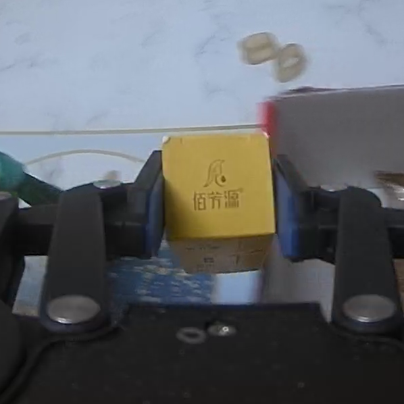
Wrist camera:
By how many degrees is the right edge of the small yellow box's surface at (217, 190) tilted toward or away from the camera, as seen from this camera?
toward by 2 degrees
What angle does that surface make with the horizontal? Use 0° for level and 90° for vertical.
19 degrees
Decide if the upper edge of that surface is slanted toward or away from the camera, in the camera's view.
away
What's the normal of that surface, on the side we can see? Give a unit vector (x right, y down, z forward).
(-0.07, -0.19, -0.98)
